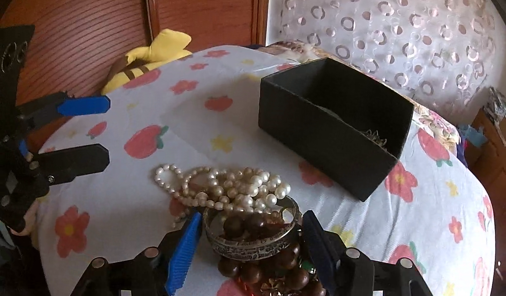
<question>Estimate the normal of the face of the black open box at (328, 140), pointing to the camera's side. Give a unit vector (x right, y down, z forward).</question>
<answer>x=-0.72, y=0.50, z=-0.49</answer>
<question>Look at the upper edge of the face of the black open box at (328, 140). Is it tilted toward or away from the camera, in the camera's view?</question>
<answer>Toward</answer>
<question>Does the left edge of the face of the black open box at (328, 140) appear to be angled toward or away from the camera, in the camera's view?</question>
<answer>Away</answer>
